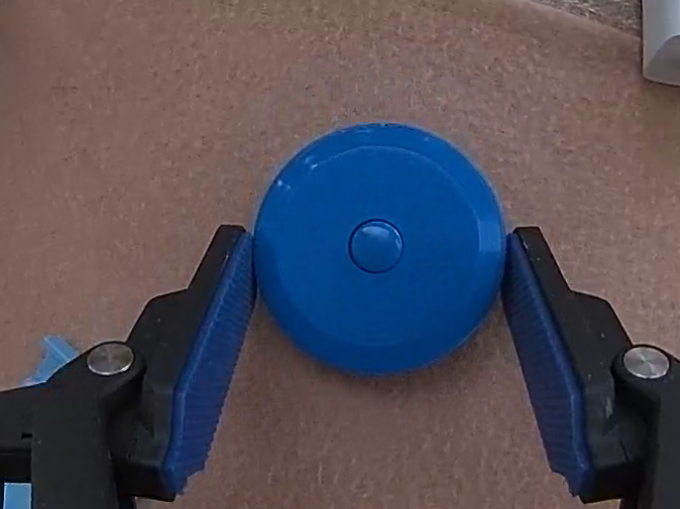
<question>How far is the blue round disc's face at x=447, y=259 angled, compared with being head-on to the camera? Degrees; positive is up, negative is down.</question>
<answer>-2</answer>
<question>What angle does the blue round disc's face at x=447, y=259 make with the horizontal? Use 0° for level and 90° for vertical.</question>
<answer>8 degrees</answer>
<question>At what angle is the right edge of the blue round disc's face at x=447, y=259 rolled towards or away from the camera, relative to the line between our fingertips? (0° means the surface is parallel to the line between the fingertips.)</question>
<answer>4 degrees towards</answer>
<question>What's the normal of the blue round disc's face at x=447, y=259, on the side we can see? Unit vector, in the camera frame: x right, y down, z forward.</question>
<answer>x=-0.12, y=0.03, z=-0.99</answer>
